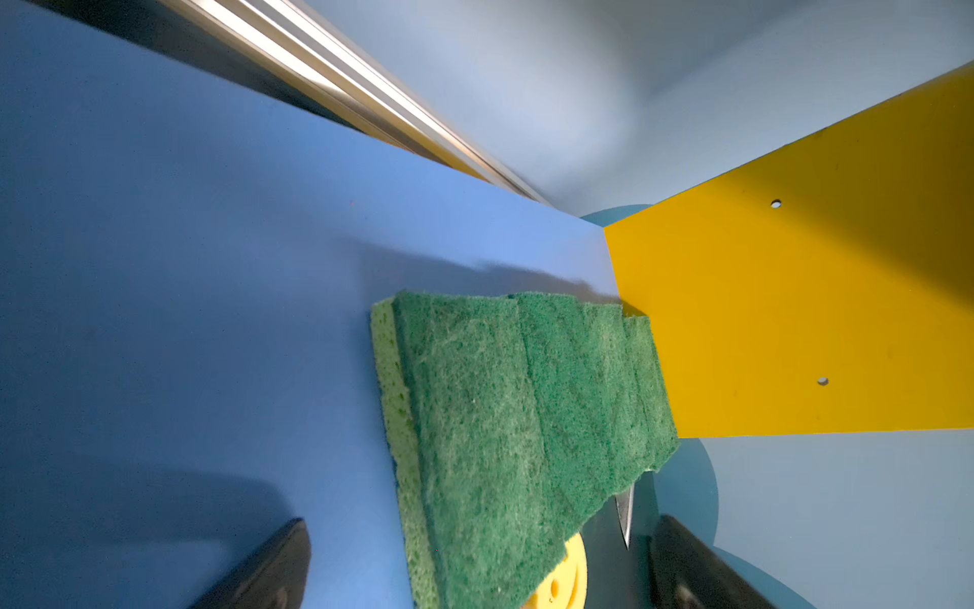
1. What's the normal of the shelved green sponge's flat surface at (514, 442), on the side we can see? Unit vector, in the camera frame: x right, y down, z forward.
[0.74, -0.25, -0.63]
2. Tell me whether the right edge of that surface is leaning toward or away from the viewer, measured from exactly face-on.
Away.
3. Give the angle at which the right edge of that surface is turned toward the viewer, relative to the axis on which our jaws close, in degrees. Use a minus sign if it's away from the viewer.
-46
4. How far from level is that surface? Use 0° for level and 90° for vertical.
1 degree.
